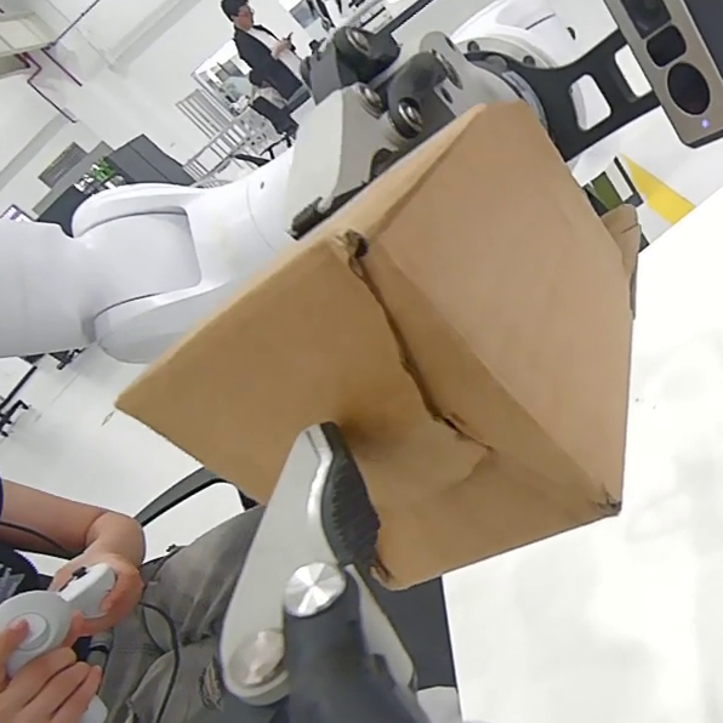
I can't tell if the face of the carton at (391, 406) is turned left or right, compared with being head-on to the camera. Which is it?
Left
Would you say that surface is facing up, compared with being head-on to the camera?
No
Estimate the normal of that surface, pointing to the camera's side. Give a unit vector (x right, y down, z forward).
x=-0.36, y=0.56, z=-0.74
